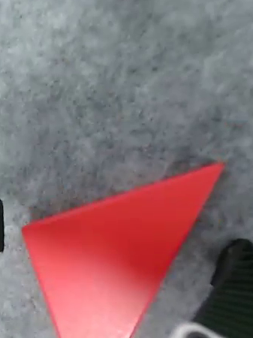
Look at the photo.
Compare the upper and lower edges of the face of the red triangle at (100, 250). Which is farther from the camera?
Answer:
lower
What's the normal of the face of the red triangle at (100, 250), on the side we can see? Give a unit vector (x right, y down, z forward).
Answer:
x=0.06, y=0.12, z=-0.99
